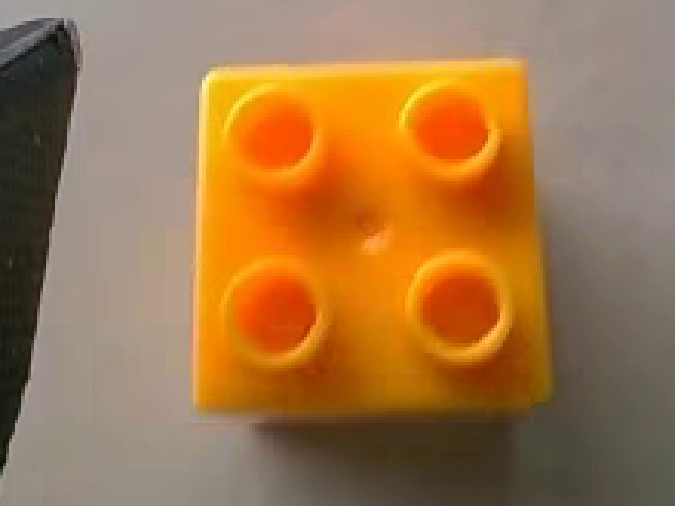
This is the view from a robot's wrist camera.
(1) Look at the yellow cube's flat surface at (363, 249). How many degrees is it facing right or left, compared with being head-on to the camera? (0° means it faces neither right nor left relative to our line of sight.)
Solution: Left by 1°.
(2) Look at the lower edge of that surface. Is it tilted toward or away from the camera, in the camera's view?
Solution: Toward.
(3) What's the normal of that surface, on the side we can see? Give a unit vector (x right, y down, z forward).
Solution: [-0.04, -0.17, -0.98]
